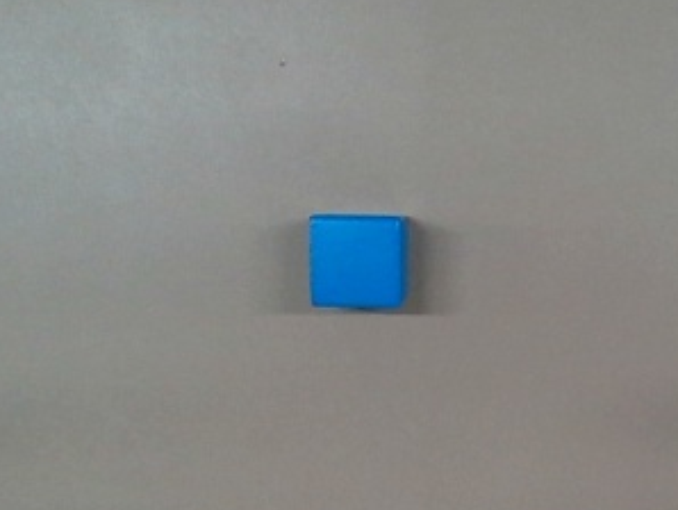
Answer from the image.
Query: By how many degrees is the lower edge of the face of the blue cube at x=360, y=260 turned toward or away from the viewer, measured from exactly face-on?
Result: 4 degrees away from the viewer
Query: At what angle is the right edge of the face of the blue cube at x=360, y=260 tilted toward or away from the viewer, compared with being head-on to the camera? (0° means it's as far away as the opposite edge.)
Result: 4 degrees toward the viewer
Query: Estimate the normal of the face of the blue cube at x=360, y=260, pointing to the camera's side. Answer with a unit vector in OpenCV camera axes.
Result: x=-0.09, y=0.06, z=-0.99
